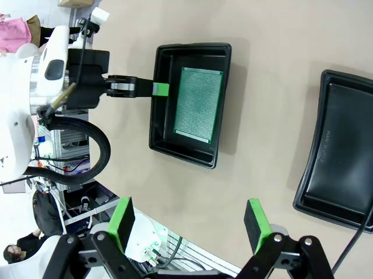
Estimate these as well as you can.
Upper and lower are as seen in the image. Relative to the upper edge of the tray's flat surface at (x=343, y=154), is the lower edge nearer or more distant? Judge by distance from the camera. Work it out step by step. Normal (right, down, forward): (-0.59, 0.15, -0.79)
Result: More distant.
